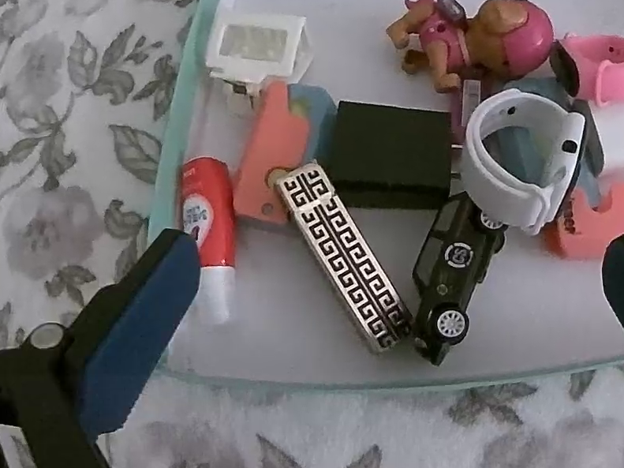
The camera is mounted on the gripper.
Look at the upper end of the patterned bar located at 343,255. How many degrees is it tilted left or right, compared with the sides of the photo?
33° left

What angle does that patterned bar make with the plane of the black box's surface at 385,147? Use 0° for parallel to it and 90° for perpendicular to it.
11°

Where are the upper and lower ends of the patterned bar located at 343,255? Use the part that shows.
290,167 and 401,341

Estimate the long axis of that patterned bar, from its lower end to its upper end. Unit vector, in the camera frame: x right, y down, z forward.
(-0.51, -0.86, 0.06)

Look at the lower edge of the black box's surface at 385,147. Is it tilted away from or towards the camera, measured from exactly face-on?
towards the camera

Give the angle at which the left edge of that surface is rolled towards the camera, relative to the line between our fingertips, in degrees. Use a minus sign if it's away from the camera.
4

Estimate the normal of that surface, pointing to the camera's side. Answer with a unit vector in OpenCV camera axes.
(-0.09, -0.24, -0.97)

